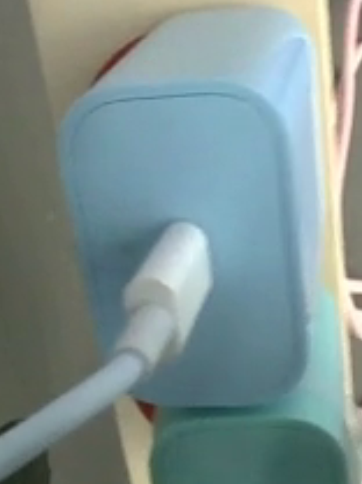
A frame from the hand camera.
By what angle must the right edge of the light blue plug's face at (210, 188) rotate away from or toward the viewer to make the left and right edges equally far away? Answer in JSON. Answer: {"turn": "away", "degrees": 8}
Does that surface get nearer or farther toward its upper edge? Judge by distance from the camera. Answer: nearer
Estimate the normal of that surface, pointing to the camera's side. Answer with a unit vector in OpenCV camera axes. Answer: [-0.17, 0.22, -0.96]
